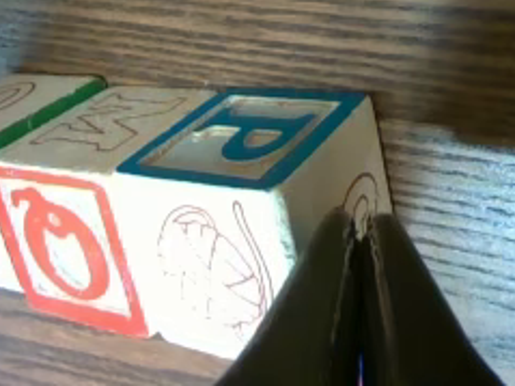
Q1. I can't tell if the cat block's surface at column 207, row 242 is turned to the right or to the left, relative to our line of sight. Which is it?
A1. to the left

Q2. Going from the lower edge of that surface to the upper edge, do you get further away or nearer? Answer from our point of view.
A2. nearer

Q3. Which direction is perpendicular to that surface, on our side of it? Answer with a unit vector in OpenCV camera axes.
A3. (-0.50, 0.53, -0.69)

